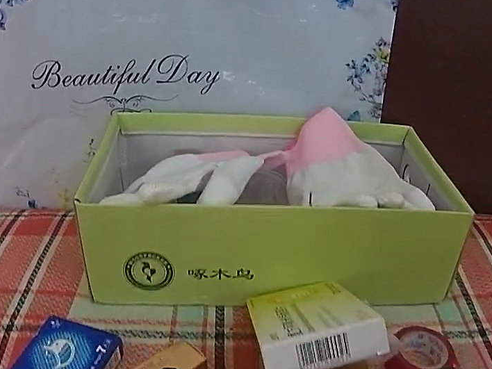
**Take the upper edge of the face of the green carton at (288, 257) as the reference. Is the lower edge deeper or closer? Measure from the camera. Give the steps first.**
Normal (right, down, forward): (0.04, 0.51, -0.86)
Result: Deeper.

